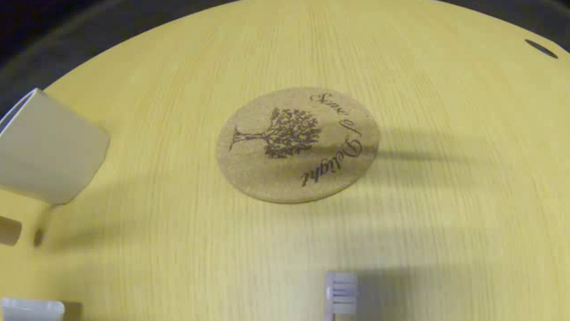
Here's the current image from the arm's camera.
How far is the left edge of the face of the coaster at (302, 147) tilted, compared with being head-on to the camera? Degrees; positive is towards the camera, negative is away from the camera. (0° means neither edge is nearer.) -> -8
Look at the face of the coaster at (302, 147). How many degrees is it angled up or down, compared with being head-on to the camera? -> up by 34 degrees
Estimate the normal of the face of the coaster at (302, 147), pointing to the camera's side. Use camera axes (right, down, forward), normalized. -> (-0.17, -0.51, -0.84)
